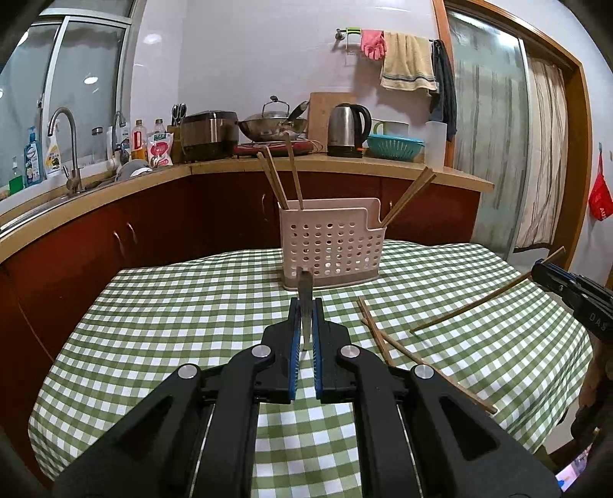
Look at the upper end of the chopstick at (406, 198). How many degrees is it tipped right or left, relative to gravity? 33° right
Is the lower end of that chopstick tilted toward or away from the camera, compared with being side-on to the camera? away
